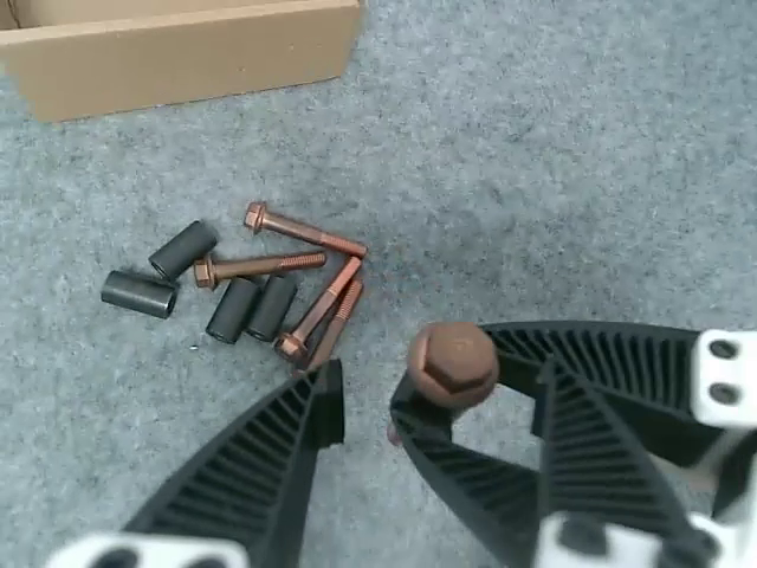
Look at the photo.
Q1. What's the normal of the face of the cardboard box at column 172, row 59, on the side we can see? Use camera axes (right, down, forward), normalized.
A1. x=0.32, y=0.91, z=-0.26

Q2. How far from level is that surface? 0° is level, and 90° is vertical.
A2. 85°

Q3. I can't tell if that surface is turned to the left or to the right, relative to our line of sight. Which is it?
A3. To the right

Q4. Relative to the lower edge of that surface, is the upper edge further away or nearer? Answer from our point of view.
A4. Nearer

